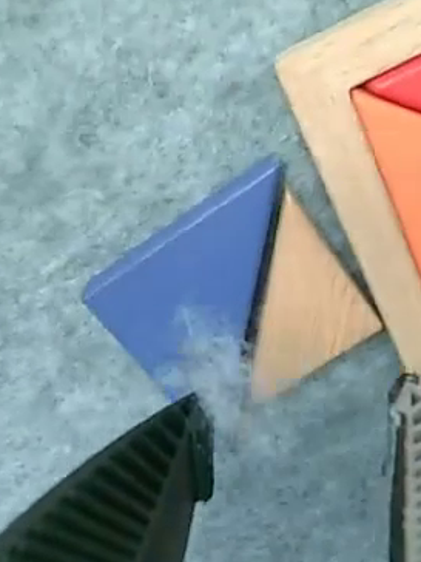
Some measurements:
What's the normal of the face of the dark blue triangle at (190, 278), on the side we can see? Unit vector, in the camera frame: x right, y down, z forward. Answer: x=-0.08, y=0.35, z=-0.94
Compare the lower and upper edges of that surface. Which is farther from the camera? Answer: The lower edge
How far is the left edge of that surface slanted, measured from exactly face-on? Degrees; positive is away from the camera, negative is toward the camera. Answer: 6
